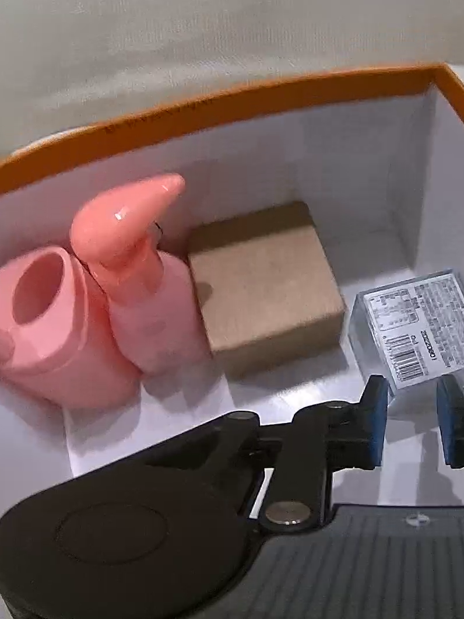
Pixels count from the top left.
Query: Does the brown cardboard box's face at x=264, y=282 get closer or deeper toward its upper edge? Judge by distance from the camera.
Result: Deeper.
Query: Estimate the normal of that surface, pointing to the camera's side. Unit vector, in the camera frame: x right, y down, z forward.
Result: [-0.21, -0.39, -0.90]
